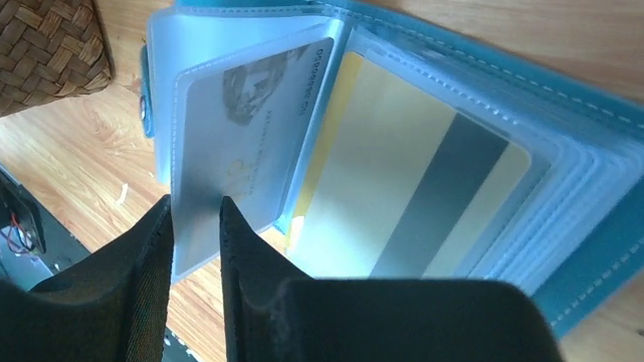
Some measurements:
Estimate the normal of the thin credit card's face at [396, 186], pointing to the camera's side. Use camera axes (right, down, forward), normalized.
x=-0.60, y=0.37, z=-0.71
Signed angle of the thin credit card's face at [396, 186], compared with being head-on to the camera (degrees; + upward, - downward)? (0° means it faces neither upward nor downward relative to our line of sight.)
-26
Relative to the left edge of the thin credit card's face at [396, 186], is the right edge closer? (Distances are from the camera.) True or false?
true
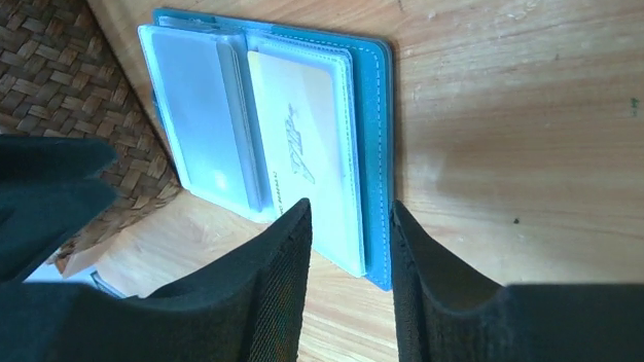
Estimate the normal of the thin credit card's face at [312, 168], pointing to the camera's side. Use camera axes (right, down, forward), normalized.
x=-0.68, y=0.46, z=-0.58
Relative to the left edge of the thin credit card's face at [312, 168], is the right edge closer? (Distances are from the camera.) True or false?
true
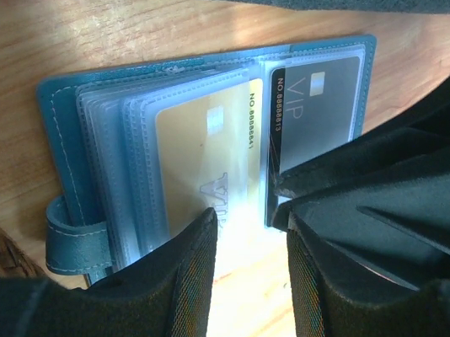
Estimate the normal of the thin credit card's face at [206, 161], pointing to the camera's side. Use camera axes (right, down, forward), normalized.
x=0.66, y=0.38, z=-0.65
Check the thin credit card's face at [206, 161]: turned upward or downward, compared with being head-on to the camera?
downward
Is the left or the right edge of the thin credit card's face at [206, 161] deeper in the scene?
the right edge
